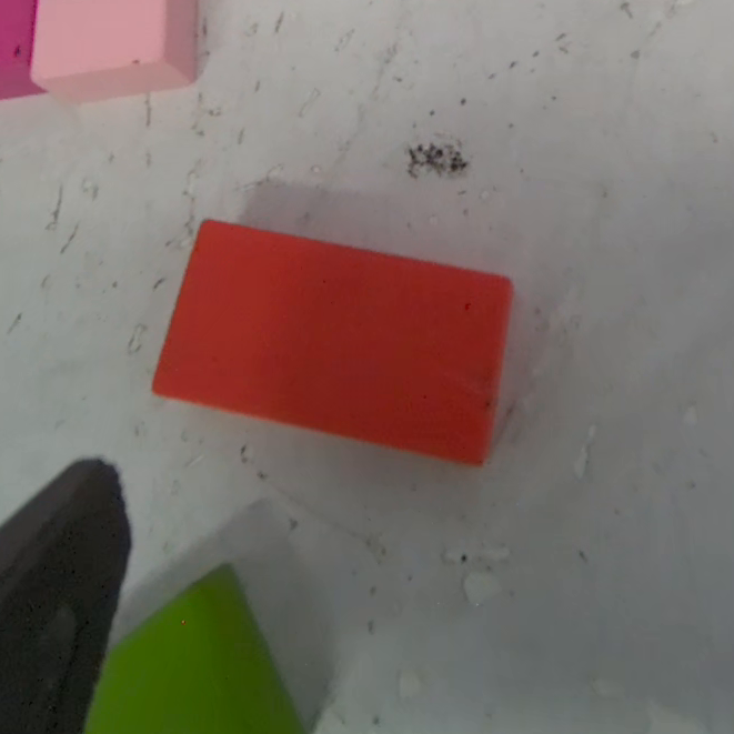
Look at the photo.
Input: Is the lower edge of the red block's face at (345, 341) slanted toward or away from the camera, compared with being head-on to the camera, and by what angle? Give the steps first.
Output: Normal (right, down, forward): x=-0.23, y=-0.03, z=-0.97
Result: toward by 4°
